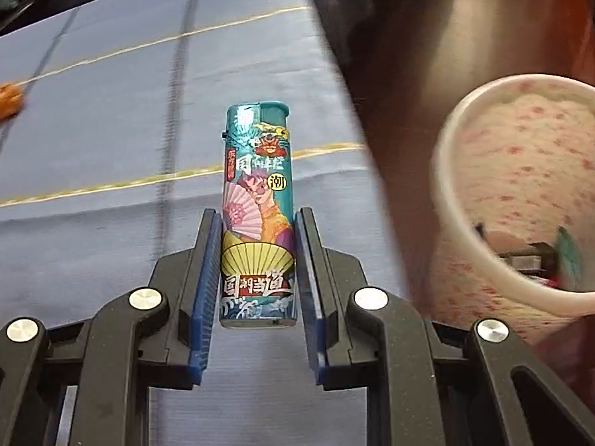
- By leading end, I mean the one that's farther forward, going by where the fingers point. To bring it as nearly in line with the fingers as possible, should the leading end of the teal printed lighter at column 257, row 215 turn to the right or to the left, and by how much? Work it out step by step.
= Ends: upper column 256, row 100; lower column 258, row 328
Axis, lower to upper (right, down, forward): x=-0.06, y=-0.90, z=0.42
Fingers: x=-0.10, y=-0.49, z=0.86
Result: Turn it 1° to the right
